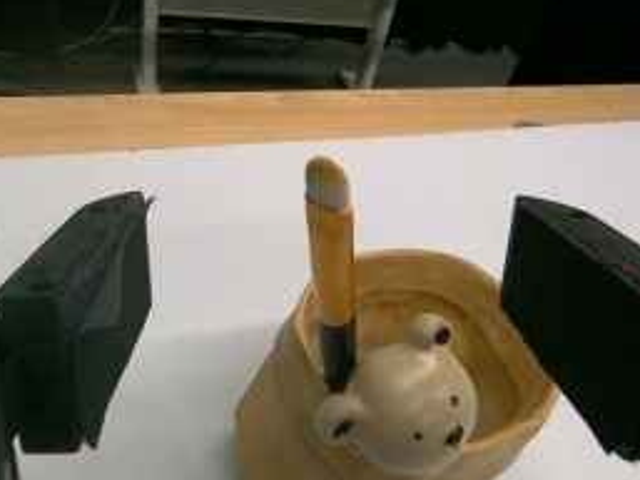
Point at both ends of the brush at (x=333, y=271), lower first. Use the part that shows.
(x=341, y=391) and (x=325, y=157)
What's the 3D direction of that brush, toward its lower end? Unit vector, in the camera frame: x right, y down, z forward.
(0.06, 0.59, 0.80)
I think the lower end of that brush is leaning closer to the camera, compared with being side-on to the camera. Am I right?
nope
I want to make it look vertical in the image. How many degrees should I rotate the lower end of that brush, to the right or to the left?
turn it 4° left
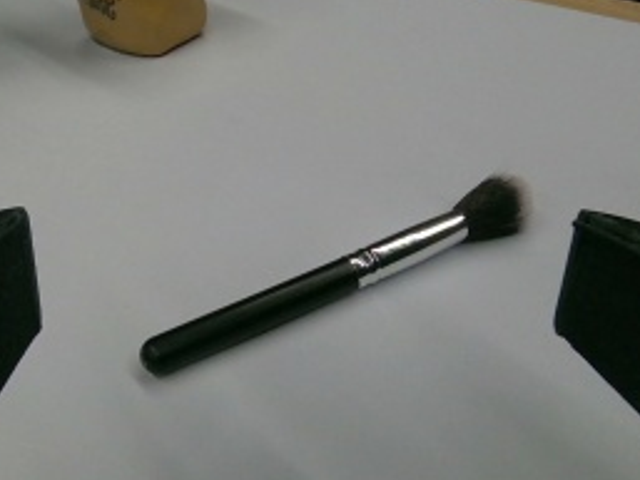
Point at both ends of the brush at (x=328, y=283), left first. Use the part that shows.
(x=141, y=362) and (x=525, y=199)
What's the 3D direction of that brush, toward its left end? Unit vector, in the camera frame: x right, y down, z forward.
(-0.87, 0.36, -0.34)
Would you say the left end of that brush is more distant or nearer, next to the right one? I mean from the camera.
nearer
